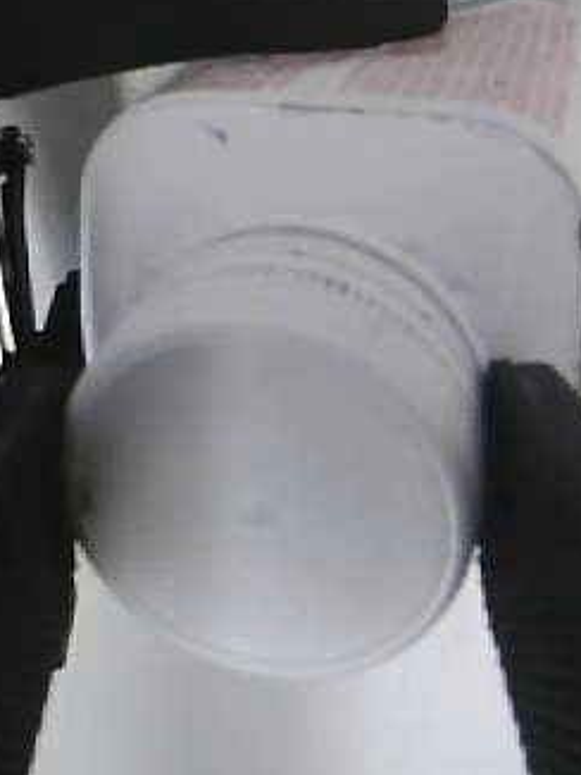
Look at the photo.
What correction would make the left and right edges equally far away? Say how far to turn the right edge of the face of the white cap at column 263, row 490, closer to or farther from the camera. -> turn it 17° farther from the camera
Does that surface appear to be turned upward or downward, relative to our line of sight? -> down
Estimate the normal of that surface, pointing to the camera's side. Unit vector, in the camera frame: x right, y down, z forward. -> (-0.23, 0.43, -0.88)
